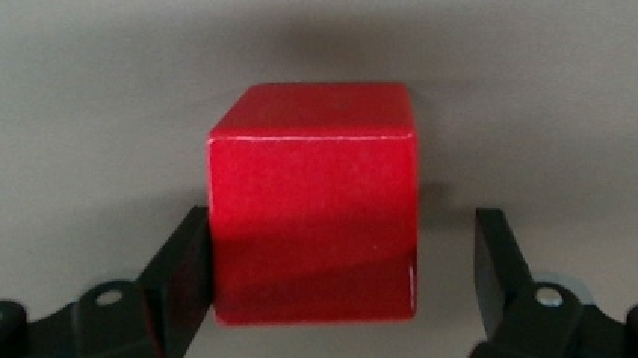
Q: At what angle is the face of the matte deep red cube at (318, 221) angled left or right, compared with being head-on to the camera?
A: 5 degrees left
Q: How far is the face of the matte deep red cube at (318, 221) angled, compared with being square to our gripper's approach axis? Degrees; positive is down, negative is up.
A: 2
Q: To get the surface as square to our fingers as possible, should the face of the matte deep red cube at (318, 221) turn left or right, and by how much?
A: turn it 2 degrees left
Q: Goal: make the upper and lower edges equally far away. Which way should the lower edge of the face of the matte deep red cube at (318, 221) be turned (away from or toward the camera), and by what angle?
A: turn it 27 degrees toward the camera
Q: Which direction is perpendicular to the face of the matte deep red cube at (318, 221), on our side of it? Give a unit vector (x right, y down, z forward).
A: [-0.07, 0.39, -0.92]
